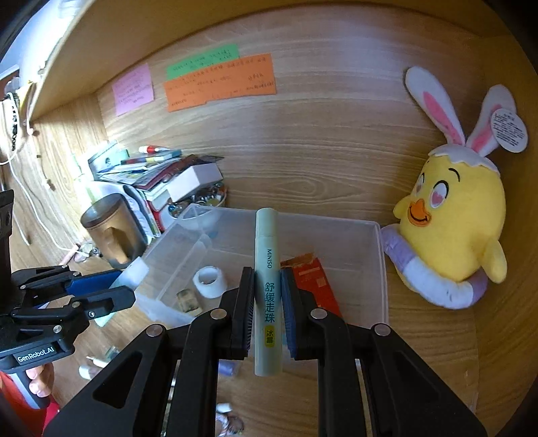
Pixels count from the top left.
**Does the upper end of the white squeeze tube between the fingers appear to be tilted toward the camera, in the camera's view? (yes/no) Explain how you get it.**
Ends: upper [268, 208]; lower [266, 376]
Axis, lower to upper (right, down, forward): [0.00, -0.82, 0.57]
Result: No

